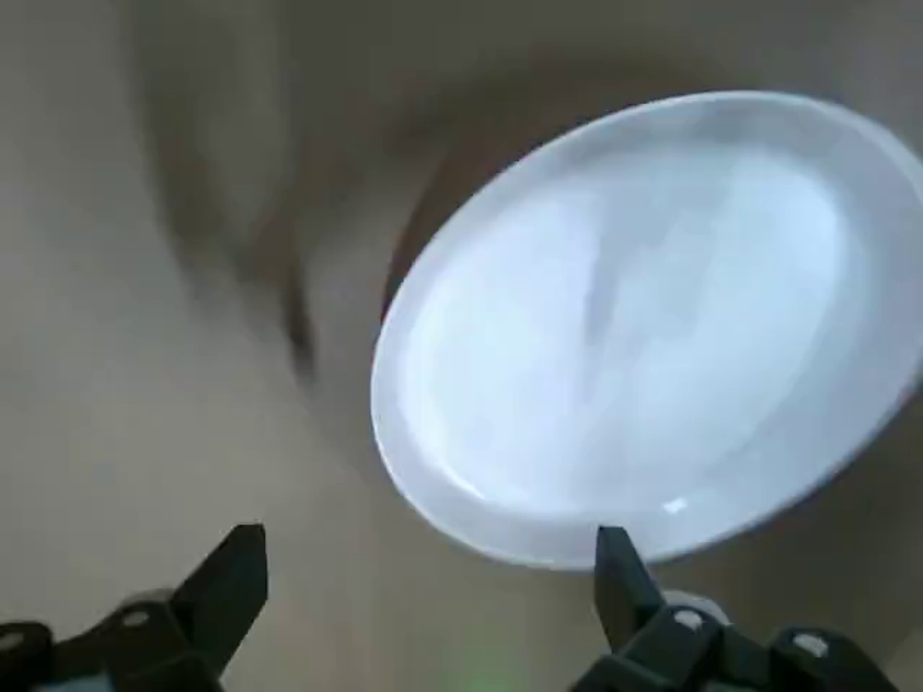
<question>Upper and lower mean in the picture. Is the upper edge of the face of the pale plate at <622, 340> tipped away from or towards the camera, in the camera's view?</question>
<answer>Towards the camera.</answer>
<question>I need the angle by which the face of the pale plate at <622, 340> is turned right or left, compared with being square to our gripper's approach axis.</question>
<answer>Right by 8 degrees.</answer>
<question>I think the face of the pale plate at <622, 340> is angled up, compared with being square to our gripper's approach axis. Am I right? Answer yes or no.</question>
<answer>No.</answer>
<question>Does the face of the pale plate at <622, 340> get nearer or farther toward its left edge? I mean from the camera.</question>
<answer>Nearer.</answer>
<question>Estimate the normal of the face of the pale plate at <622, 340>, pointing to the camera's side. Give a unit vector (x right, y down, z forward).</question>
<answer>x=0.11, y=0.54, z=-0.84</answer>
